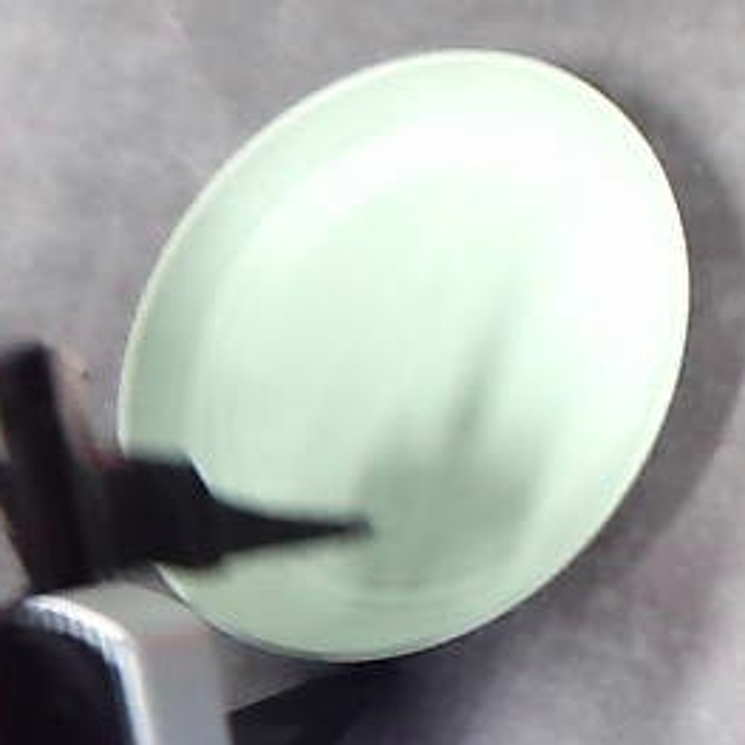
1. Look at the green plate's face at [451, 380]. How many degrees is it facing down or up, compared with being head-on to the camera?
26° up
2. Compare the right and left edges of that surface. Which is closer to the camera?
right
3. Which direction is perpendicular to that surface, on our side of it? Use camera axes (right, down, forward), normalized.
x=-0.56, y=-0.37, z=-0.74
